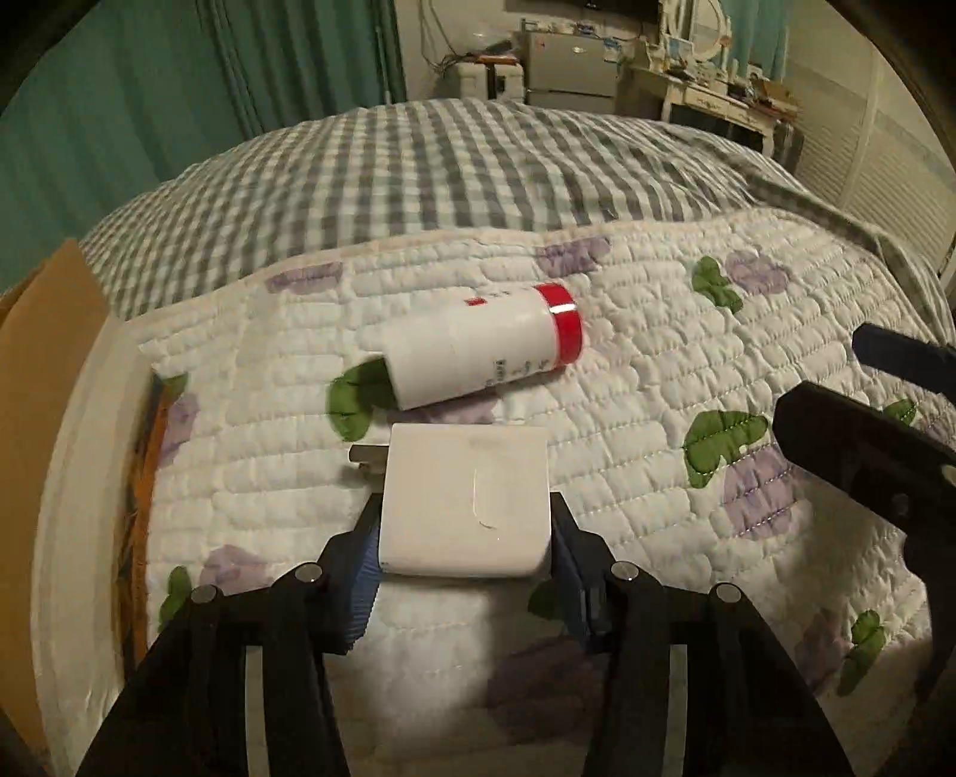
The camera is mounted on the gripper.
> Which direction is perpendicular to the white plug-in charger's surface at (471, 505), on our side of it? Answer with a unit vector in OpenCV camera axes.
[0.04, -0.56, -0.83]
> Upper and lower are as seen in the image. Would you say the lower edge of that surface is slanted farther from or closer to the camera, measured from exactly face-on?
Closer to the camera.
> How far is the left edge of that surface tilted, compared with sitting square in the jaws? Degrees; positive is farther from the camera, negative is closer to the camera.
0
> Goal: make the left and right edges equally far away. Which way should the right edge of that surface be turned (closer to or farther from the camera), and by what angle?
Turn it 1 degree closer to the camera.
